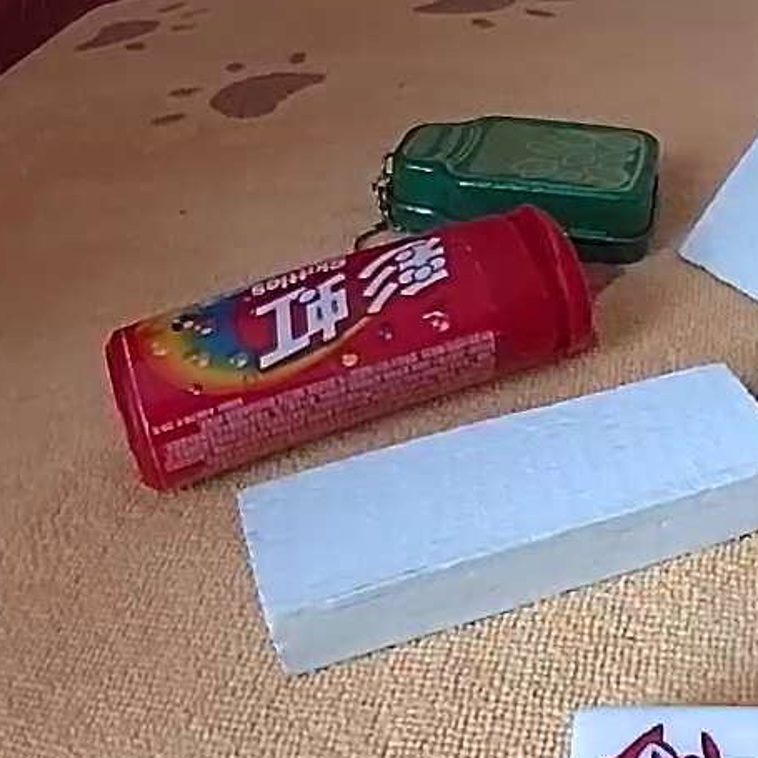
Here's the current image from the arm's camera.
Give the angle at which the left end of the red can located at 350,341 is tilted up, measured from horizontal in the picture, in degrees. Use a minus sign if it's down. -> -20
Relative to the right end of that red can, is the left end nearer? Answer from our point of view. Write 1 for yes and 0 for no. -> 1
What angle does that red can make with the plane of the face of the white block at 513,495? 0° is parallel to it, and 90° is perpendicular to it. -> 1°
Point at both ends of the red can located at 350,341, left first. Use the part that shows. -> 120,432 and 586,261
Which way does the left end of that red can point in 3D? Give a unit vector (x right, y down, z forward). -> x=-0.92, y=0.33, z=-0.19
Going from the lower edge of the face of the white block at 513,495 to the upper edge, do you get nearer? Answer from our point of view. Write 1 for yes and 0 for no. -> 0
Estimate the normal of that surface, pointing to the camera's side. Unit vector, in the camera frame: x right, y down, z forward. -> x=-0.12, y=-0.77, z=-0.63
